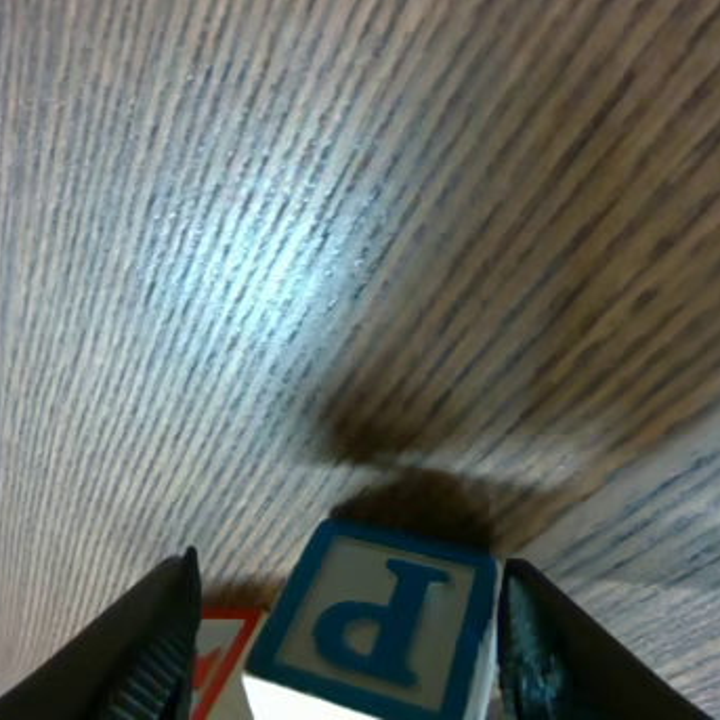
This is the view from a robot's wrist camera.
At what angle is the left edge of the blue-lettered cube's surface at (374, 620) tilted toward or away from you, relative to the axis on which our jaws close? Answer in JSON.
{"direction": "away", "degrees": 8}
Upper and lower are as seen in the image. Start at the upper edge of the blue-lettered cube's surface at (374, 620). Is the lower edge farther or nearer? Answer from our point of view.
nearer
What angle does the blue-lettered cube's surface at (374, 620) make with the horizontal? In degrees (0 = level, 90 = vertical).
84°
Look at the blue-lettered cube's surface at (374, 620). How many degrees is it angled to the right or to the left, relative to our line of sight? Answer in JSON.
{"direction": "left", "degrees": 7}
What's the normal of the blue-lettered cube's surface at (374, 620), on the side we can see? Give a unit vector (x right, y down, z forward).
[-0.13, -0.76, -0.63]
